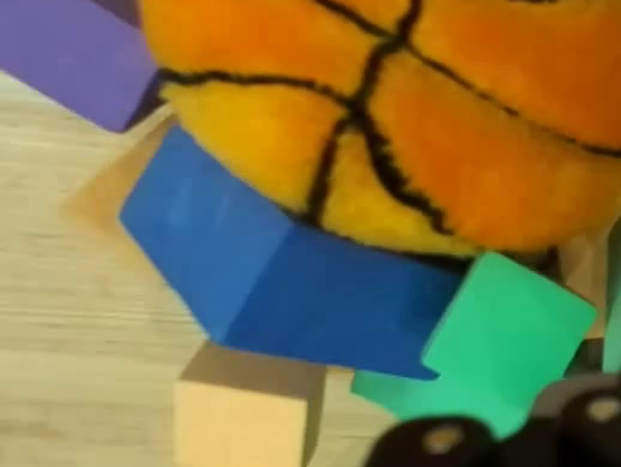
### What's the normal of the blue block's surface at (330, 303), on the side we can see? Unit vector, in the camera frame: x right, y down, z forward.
x=0.23, y=0.45, z=-0.86

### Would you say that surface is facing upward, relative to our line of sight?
No.

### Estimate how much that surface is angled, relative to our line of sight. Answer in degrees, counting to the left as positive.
-17

